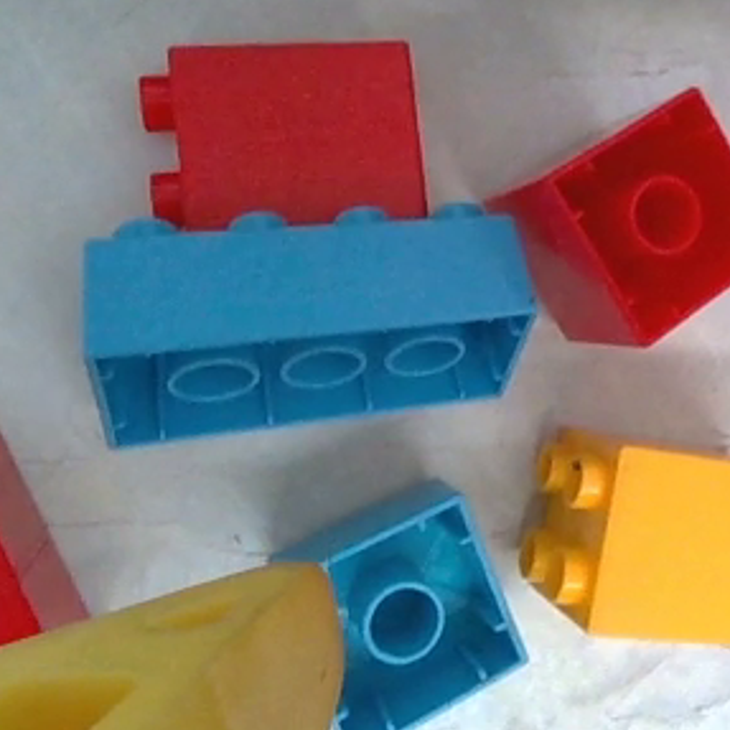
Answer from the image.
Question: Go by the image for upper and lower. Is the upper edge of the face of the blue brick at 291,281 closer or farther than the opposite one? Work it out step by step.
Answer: Normal (right, down, forward): (0.07, -0.37, -0.93)
Result: farther

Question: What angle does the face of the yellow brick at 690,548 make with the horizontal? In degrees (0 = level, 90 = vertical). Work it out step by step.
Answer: Normal (right, down, forward): (0.13, 0.05, -0.99)
Up: (0.14, 0.05, -0.99)
Result: 0°

